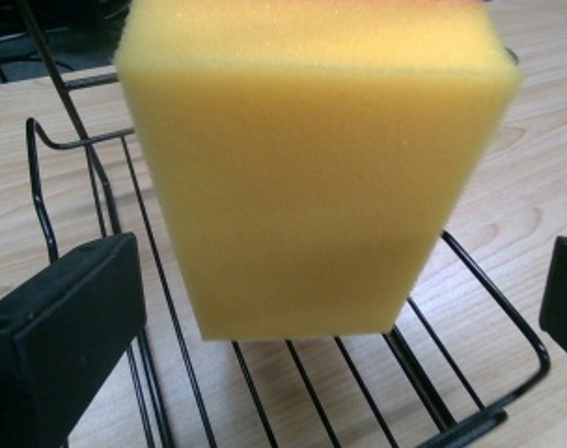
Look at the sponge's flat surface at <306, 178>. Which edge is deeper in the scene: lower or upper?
Lower.
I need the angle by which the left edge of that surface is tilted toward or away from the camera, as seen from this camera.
5 deg toward.
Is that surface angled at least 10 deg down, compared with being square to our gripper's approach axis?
Yes.
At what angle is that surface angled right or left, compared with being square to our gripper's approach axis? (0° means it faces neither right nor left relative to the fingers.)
4 deg right.
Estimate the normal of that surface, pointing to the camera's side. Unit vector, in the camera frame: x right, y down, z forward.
[0.03, 0.77, -0.64]
